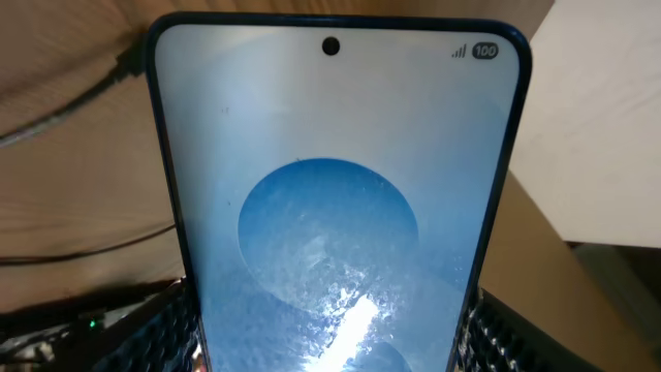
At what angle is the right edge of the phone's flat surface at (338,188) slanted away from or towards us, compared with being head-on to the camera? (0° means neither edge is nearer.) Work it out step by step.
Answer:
Normal (right, down, forward): (-0.04, 0.37, -0.93)
Result: 1 degree towards
